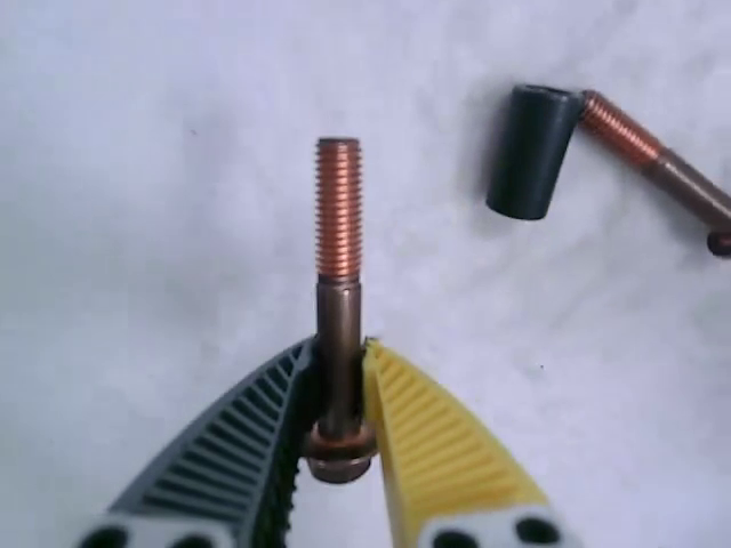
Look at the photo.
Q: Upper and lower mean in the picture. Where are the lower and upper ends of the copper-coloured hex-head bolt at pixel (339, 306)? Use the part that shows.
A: (340, 482) and (338, 138)
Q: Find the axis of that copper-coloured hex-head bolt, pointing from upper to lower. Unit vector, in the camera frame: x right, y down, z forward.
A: [-0.01, 0.96, 0.28]
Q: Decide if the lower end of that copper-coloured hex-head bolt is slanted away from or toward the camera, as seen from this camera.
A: away from the camera
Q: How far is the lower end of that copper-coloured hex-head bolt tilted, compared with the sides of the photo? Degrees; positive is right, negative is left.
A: 0
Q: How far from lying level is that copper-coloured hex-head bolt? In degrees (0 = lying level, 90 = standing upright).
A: 16 degrees
